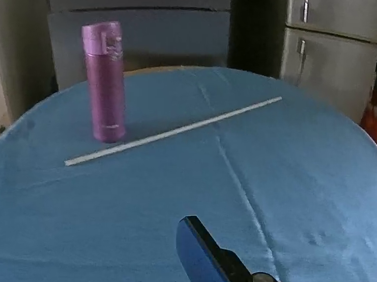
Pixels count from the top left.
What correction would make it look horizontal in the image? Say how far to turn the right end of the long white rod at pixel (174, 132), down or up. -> turn it 17 deg down
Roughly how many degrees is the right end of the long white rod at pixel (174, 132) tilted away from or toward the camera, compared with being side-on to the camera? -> 35 deg away from the camera
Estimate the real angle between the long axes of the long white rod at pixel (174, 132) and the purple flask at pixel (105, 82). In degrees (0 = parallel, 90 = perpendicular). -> 88 deg
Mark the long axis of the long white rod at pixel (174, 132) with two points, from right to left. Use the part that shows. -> (281, 98) and (64, 164)
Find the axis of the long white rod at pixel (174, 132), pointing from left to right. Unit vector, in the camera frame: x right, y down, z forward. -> x=0.81, y=-0.26, z=0.53
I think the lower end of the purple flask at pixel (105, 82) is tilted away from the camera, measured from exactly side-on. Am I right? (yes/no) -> yes
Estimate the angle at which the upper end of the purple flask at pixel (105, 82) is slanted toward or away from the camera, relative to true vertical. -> 2 deg toward the camera
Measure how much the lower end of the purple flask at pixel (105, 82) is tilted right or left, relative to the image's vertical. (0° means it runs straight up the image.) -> 5 deg right
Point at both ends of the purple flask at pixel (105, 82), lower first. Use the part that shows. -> (110, 143) and (99, 22)
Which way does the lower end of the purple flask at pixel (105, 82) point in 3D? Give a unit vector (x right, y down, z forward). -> x=-0.10, y=0.80, z=0.59
